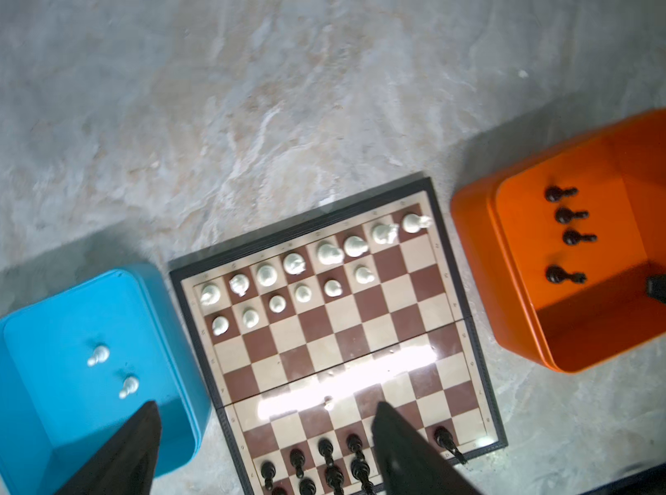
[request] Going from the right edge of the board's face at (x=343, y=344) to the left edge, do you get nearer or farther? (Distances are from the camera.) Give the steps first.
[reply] Normal (right, down, forward): (0.25, 0.03, -0.97)
Result: Nearer
